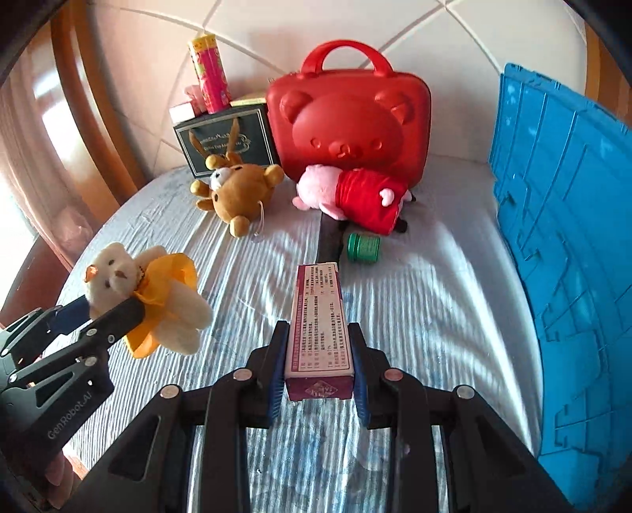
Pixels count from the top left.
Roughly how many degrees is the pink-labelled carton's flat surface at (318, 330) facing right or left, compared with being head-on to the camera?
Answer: Left by 5 degrees
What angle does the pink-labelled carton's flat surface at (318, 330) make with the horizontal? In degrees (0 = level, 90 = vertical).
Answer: 24 degrees
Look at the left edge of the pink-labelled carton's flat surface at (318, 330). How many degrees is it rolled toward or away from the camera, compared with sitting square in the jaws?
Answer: Away from the camera by 4 degrees
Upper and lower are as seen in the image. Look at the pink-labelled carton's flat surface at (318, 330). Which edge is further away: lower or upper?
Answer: The upper edge
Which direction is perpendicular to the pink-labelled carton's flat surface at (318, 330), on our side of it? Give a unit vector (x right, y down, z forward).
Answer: (-0.07, -0.90, -0.44)
